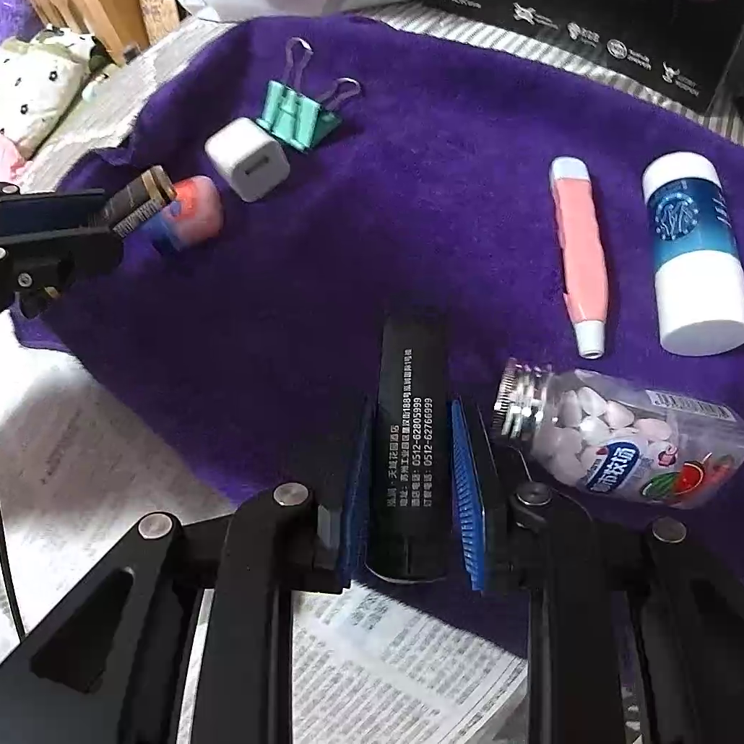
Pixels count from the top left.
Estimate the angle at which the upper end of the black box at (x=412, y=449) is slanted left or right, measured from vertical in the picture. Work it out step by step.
Ends: upper (x=419, y=311); lower (x=405, y=585)
Result: 3° right
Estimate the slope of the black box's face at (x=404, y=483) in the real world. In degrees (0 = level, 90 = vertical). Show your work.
Normal (right, down, forward): x=-0.14, y=-0.32, z=-0.94
Up: x=-0.19, y=-0.25, z=-0.95
Result: 5°
